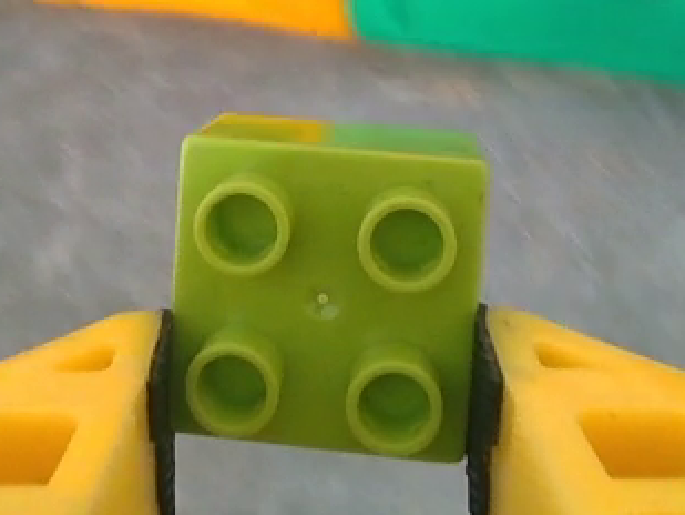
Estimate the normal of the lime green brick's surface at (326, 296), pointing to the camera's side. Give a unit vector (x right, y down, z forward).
[-0.12, 0.27, -0.96]
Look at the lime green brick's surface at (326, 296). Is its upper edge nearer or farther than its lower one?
Nearer
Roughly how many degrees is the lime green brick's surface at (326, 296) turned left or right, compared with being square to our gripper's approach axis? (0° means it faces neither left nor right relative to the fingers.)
Left by 9 deg
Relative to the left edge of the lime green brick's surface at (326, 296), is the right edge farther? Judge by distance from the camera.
No
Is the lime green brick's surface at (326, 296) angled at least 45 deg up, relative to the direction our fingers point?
No
